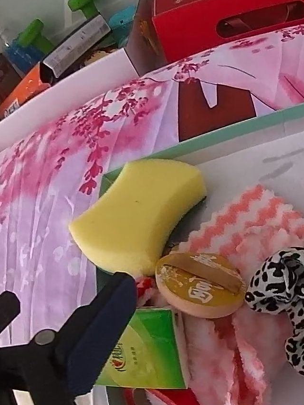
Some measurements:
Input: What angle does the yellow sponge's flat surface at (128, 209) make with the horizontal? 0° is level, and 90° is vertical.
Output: 20 deg
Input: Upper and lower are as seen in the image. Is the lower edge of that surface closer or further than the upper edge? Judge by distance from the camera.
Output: closer
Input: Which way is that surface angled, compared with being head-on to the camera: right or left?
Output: left
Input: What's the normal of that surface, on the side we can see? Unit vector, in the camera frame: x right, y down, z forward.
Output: [-0.29, -0.73, -0.62]
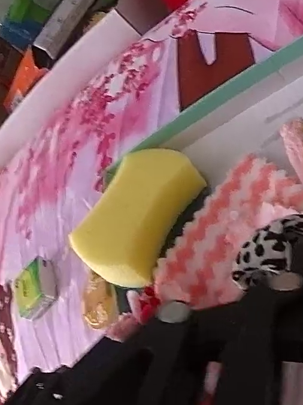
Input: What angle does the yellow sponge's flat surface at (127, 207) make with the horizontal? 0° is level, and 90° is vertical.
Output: 21 deg
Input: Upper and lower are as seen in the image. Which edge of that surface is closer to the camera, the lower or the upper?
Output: the lower edge
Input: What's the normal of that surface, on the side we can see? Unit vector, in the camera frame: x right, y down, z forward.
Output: [-0.56, -0.59, -0.58]
